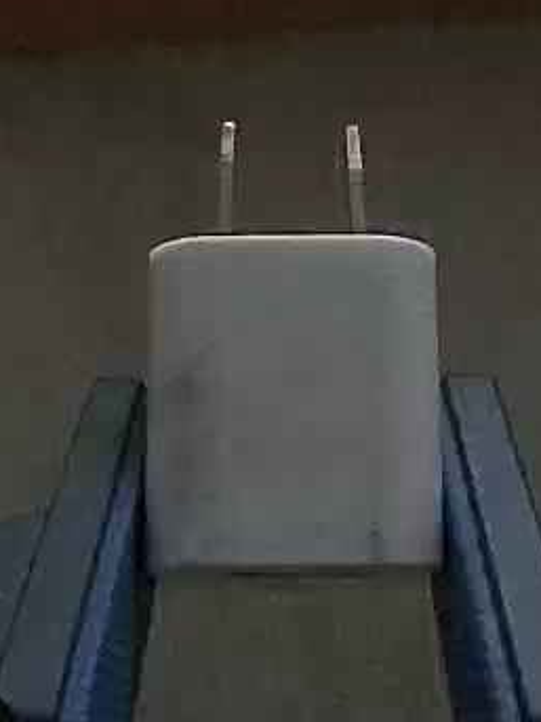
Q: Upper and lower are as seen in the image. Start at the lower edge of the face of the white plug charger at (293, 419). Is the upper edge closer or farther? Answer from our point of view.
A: Farther.
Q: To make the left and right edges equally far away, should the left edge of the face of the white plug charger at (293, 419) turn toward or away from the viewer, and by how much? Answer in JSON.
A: {"turn": "toward", "degrees": 3}
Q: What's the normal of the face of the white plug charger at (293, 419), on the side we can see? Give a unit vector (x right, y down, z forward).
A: (-0.06, -0.21, -0.98)
